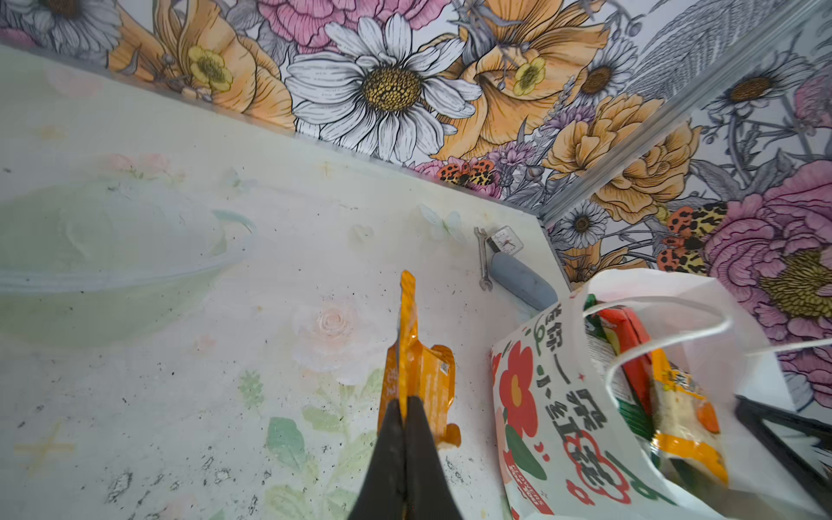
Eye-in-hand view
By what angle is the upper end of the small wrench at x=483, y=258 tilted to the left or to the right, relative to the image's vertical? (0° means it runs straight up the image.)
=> left by 5 degrees
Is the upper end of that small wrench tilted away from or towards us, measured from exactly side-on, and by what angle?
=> away by 41 degrees
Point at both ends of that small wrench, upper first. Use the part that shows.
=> x=480, y=226 and x=486, y=291
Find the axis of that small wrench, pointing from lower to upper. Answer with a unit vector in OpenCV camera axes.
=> x=0.08, y=-0.76, z=0.64
